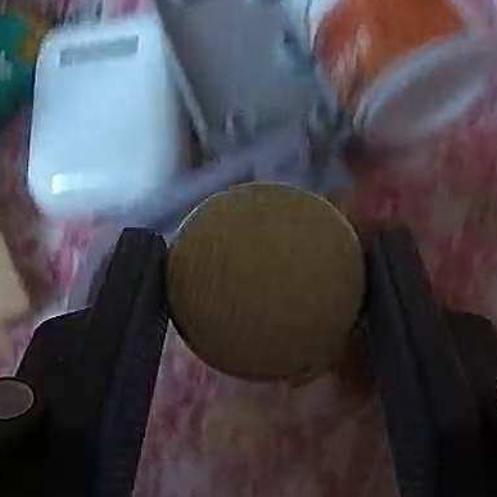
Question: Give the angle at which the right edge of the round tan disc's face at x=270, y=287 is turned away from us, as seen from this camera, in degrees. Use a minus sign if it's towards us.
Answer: -2

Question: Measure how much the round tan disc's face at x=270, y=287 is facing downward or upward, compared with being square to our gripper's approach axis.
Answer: 30° upward

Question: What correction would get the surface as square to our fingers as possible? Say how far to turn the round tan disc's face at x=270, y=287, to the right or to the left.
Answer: turn it 2° to the right

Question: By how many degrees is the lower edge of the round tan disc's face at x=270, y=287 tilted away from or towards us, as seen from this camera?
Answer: 2° away from us

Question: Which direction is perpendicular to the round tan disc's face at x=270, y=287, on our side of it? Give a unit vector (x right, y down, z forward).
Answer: (-0.06, -0.01, -1.00)

